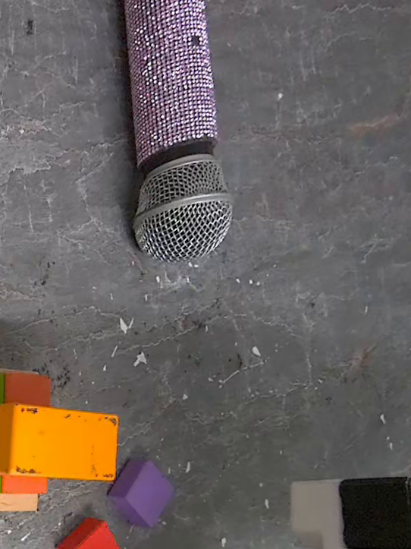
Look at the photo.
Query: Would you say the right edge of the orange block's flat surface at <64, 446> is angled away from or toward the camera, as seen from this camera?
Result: Away from the camera
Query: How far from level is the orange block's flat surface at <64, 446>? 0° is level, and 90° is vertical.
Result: 0°
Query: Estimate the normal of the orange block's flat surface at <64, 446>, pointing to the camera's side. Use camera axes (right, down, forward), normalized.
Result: [0.80, -0.18, -0.57]
